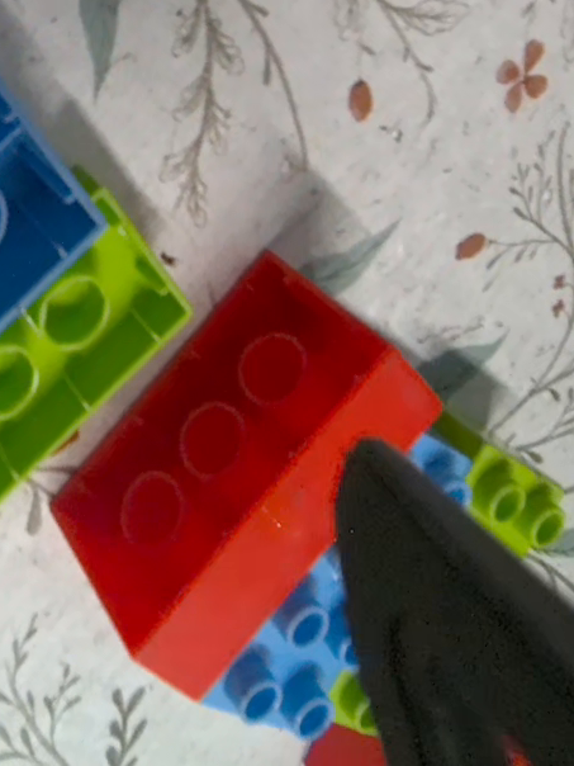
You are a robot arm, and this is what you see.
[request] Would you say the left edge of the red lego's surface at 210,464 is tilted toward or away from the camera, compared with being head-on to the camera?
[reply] Away
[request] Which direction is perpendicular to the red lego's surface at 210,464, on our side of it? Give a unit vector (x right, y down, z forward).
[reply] (-0.47, -0.48, -0.74)
